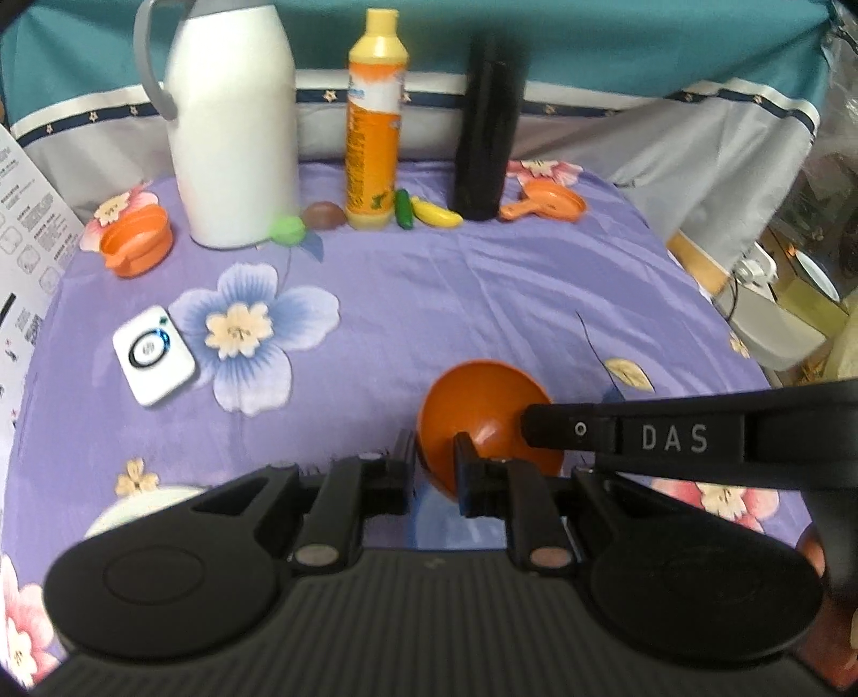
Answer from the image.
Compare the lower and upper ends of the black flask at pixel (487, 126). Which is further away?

lower

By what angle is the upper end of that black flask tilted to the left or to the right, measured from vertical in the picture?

10 deg right

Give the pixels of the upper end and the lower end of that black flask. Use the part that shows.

(503, 35) and (471, 220)

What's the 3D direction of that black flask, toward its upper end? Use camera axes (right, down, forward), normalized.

(0.10, -0.66, -0.74)

